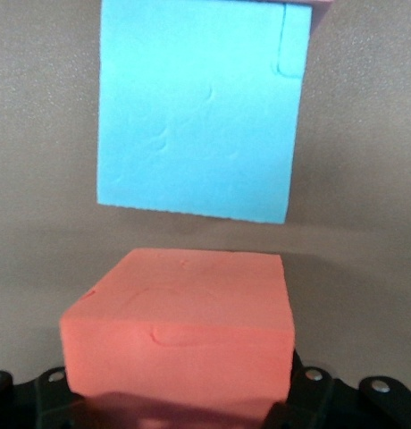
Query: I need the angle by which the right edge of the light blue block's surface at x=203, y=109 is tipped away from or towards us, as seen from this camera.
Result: Towards us by 8 degrees
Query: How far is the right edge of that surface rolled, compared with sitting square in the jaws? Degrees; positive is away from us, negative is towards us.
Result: -4
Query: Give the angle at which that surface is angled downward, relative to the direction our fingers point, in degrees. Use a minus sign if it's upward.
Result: 5
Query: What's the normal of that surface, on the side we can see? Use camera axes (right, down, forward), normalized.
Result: [-0.13, 0.17, -0.98]
